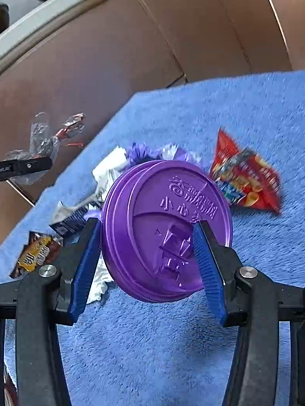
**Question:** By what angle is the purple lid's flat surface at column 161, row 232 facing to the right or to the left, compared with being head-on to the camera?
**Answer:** Right by 27°.

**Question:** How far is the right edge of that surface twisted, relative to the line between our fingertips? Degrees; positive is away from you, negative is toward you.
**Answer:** 23

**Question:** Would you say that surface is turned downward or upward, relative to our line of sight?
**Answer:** Up.

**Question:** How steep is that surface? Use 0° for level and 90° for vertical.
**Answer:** 59°.

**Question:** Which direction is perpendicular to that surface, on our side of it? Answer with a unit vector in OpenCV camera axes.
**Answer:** (0.41, -0.25, -0.88)

